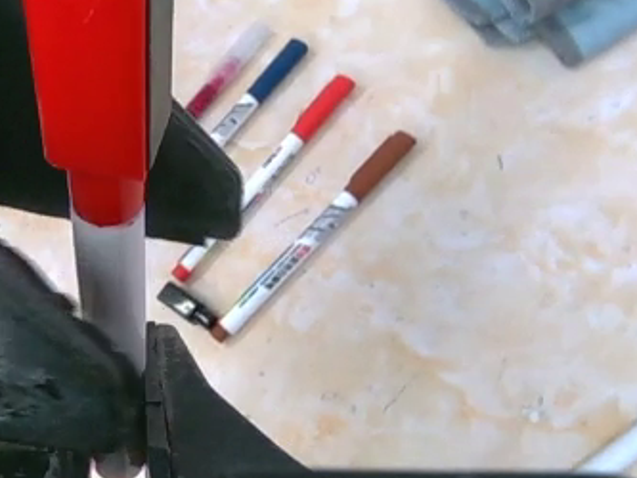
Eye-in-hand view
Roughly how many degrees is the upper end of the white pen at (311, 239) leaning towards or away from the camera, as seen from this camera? Away by 6 degrees
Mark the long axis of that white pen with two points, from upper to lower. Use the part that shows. (409, 134) and (216, 339)
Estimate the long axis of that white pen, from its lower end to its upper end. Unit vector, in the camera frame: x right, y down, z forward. (0.67, -0.73, 0.11)
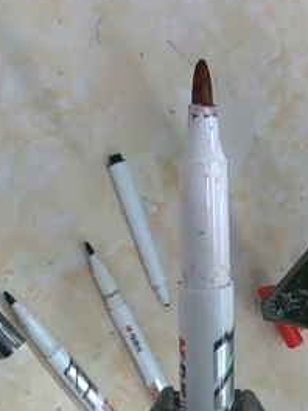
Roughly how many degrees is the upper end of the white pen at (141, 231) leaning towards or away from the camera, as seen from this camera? Away by 2 degrees
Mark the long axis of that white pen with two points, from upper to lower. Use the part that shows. (113, 154) and (167, 305)
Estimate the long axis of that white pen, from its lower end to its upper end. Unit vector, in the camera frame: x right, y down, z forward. (-0.33, -0.94, 0.07)
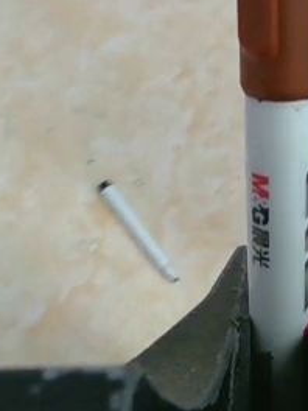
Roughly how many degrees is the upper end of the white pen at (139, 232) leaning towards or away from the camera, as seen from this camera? Away by 9 degrees
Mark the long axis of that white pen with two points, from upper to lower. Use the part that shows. (101, 182) and (175, 281)
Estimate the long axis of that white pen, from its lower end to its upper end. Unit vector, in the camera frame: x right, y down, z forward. (-0.59, -0.79, 0.17)
